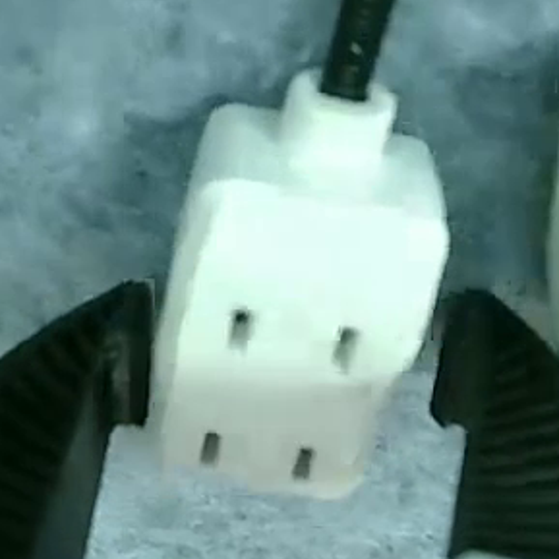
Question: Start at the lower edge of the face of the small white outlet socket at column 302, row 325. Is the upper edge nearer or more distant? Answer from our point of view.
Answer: Nearer.

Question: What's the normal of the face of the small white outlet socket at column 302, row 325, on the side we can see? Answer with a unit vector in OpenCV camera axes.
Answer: x=-0.01, y=0.61, z=-0.79

